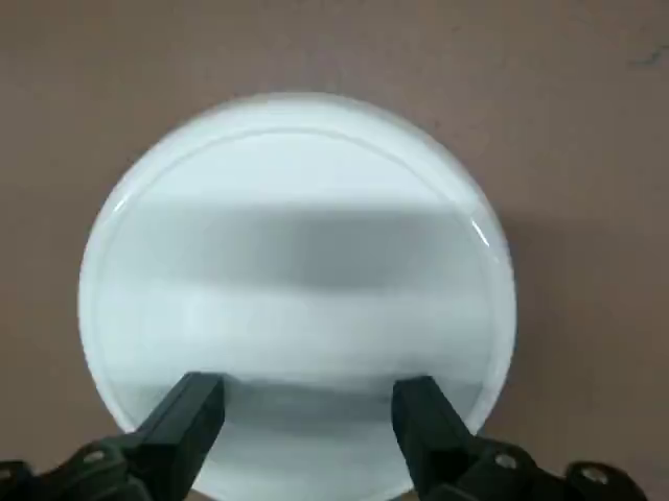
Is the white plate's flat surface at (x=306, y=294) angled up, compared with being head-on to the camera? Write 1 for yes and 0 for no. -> 0
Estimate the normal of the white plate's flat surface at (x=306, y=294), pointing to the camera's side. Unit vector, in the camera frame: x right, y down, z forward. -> (-0.07, 0.19, -0.98)
